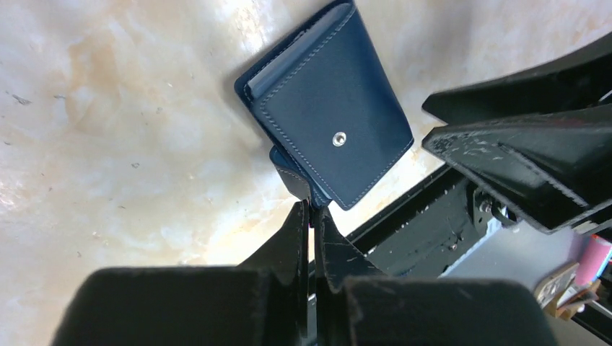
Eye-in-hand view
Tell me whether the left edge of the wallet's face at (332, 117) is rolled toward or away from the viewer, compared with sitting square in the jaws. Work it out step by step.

Normal (right, down, forward): x=0.51, y=0.39, z=-0.77
Line between the fingertips: x=1.00, y=0.00, z=-0.02
Result: toward

